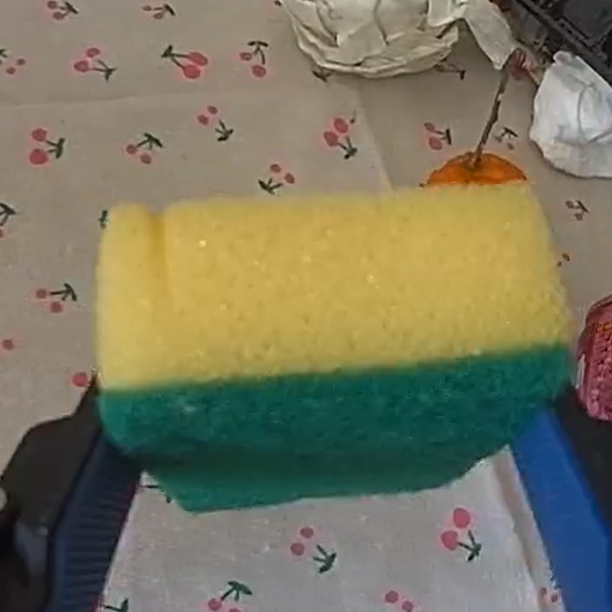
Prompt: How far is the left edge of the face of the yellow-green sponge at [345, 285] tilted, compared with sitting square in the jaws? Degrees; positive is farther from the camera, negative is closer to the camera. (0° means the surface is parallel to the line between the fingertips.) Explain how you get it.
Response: Normal (right, down, forward): (0.07, -0.34, -0.94)
Line between the fingertips: (1.00, 0.01, -0.02)
Result: -5

